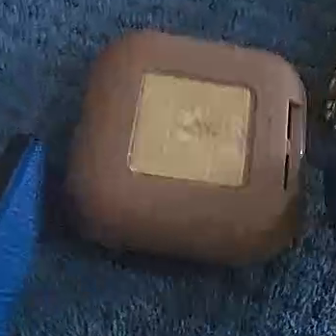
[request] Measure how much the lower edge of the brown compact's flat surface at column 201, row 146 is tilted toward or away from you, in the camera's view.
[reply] 17 degrees toward me
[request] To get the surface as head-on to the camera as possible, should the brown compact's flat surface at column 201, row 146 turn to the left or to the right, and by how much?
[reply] Turn it 9 degrees to the left
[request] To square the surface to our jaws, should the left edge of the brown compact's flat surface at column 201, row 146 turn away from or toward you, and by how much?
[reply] Turn it 6 degrees away from me
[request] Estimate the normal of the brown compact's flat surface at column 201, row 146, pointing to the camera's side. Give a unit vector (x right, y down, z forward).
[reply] (0.10, -0.26, -0.96)
